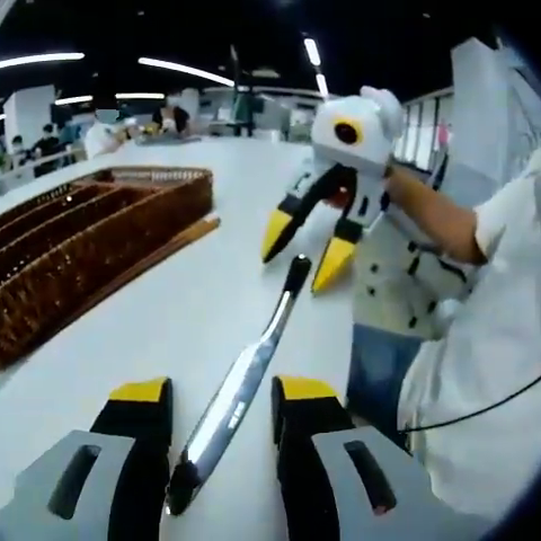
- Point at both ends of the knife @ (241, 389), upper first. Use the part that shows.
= (305, 256) and (159, 508)
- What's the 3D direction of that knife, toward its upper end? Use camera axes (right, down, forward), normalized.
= (0.31, -0.50, 0.81)
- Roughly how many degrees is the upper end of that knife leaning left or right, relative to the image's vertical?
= 30° right
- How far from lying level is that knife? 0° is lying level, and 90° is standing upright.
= 1°
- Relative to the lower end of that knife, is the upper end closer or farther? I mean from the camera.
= Farther
